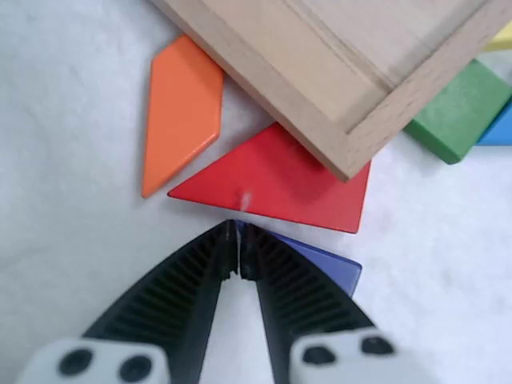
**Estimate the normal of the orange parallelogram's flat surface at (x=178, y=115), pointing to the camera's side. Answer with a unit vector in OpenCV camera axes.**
[0.07, -0.03, -1.00]

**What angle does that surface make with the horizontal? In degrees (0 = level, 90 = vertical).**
1°

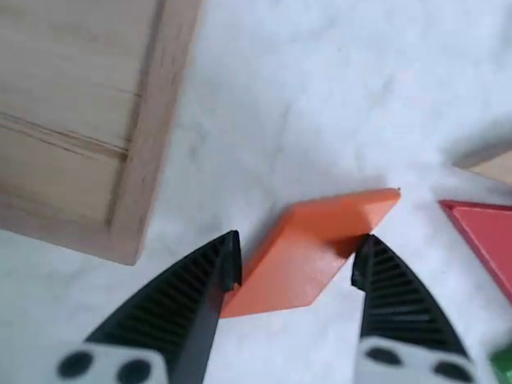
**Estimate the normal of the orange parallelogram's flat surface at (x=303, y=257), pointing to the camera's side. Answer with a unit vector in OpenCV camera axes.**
[0.04, 0.29, -0.96]

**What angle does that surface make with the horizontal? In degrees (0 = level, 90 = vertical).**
1°

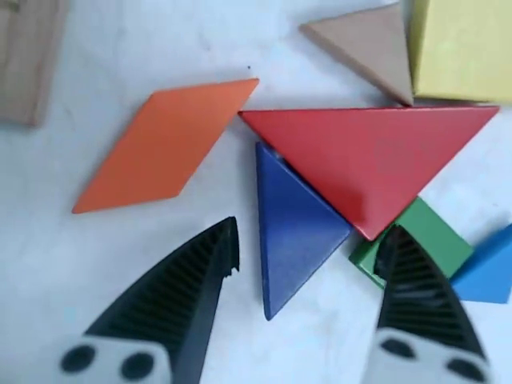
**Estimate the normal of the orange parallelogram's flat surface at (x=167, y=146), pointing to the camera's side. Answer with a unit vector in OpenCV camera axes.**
[0.13, 0.15, -0.98]

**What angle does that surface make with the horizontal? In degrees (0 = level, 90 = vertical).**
1°

